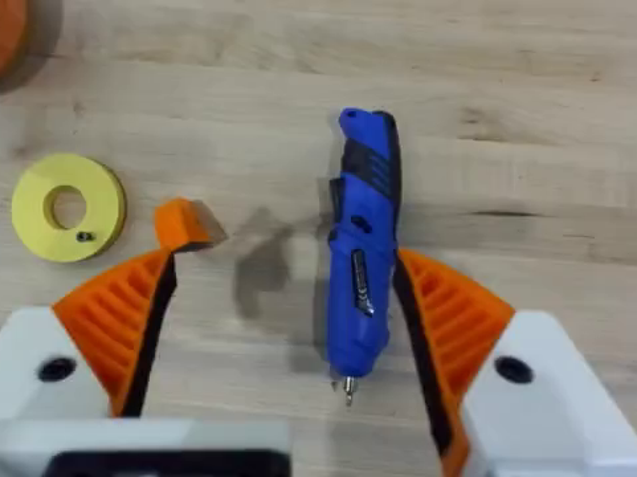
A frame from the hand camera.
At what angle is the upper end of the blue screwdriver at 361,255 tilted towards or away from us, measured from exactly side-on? Away by 1°
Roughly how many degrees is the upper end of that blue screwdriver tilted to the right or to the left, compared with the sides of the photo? Right by 6°
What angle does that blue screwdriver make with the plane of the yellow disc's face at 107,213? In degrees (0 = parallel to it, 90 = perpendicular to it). 2°
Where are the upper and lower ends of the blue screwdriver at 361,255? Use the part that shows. 376,109 and 347,404
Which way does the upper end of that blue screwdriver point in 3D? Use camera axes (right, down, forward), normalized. x=0.10, y=-0.99, z=0.04
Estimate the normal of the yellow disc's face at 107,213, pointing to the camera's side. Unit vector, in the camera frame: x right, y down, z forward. x=0.05, y=0.01, z=-1.00
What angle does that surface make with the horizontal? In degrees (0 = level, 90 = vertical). 1°
